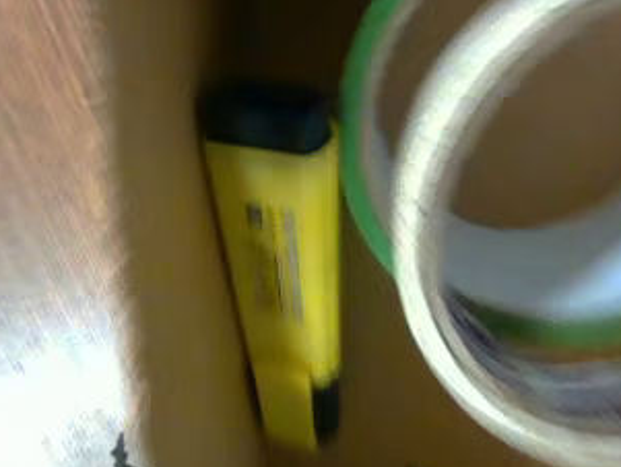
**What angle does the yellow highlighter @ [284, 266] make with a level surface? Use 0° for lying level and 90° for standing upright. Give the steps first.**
Ends: lower [308, 450]; upper [260, 81]
Axis, upper to lower (right, down, forward): x=0.09, y=0.85, z=0.51
Up: x=-0.11, y=0.36, z=-0.93
Result: 10 deg

